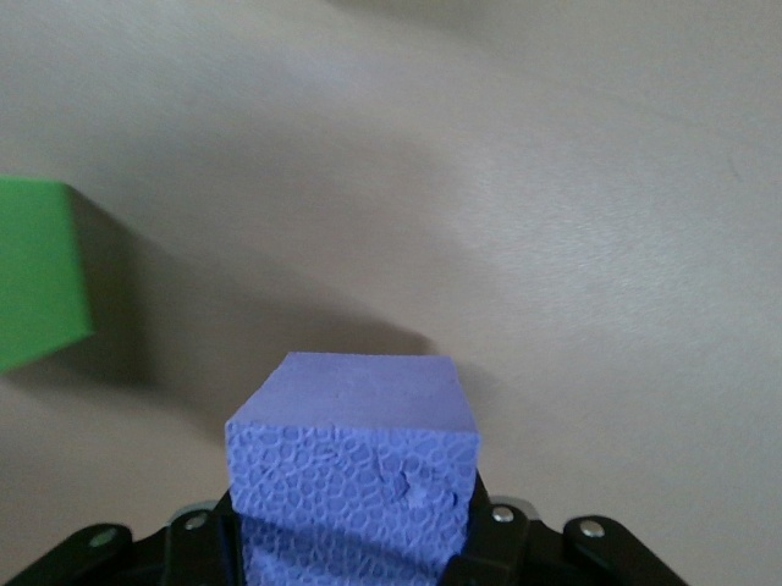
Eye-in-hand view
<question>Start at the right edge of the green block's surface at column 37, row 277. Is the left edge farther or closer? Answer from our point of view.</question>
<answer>Closer</answer>
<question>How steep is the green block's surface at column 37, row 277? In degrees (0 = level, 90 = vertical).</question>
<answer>89°</answer>
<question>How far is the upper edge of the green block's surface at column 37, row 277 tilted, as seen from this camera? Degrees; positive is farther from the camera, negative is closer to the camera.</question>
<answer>2</answer>
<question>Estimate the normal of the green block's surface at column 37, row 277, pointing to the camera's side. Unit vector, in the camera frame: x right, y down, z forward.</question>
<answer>[1.00, -0.01, -0.06]</answer>
